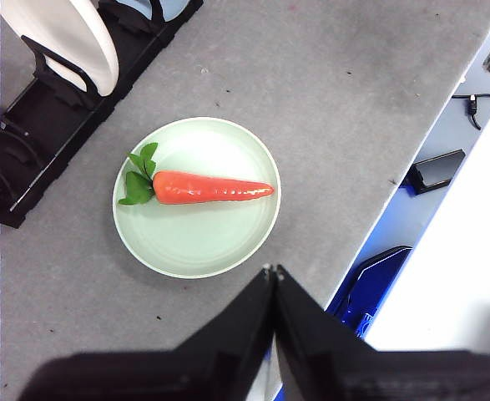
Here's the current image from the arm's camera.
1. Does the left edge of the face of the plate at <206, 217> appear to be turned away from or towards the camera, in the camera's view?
away
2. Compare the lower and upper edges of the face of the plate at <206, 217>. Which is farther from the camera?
upper
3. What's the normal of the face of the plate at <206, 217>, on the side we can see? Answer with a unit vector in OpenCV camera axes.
[-0.12, -0.28, -0.95]
